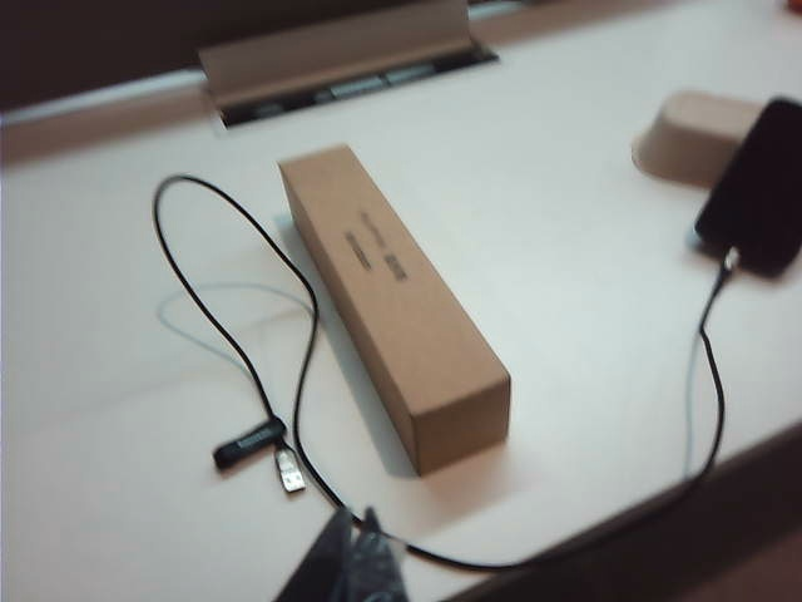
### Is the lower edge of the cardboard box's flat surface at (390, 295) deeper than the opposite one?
no

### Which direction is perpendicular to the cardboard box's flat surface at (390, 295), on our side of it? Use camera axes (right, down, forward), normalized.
x=-0.07, y=-0.68, z=-0.73

